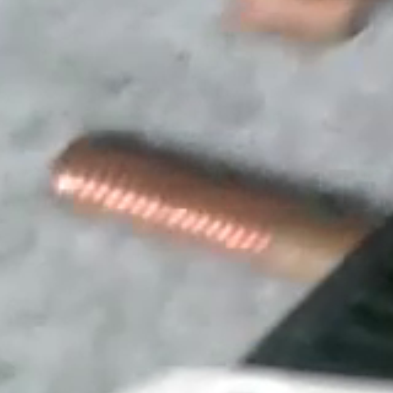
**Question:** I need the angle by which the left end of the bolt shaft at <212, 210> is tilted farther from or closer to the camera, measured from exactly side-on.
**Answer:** 8° farther

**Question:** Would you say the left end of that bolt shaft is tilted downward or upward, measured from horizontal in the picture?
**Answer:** up

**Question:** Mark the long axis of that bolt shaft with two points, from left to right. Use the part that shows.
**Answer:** <56, 158> and <357, 257>

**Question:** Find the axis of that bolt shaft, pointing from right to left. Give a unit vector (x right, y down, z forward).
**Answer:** [-0.91, -0.38, 0.15]

